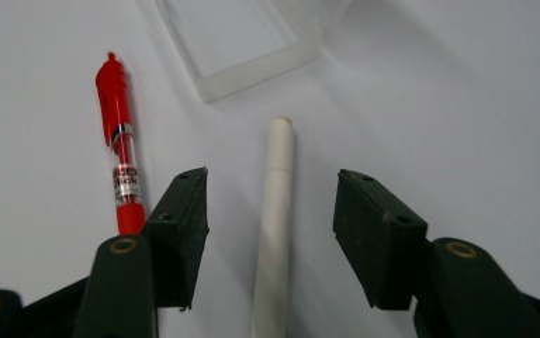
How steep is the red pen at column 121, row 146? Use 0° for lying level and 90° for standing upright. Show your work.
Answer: Ends: upper column 107, row 52; lower column 135, row 233
Axis, lower to upper (right, down, forward): [-0.32, -0.87, 0.36]
Up: [0.02, -0.39, -0.92]
Result: 0 deg
